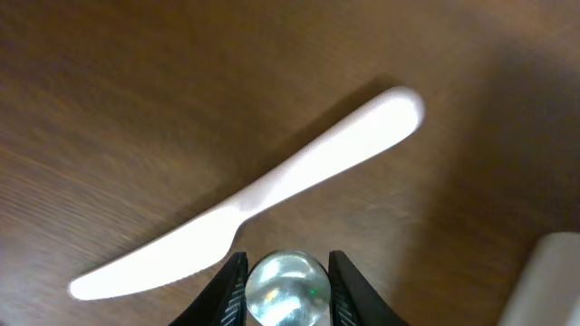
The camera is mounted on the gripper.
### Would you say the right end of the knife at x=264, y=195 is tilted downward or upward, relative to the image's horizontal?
upward

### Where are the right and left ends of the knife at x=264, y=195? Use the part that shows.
x=419, y=95 and x=81, y=314

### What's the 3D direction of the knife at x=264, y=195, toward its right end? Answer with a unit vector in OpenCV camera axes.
(0.84, -0.55, -0.04)

